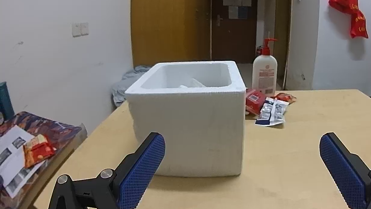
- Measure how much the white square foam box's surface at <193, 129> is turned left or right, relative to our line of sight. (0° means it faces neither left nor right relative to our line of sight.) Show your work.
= Normal (right, down, forward): (-0.14, 0.44, -0.89)
Result: 7° left
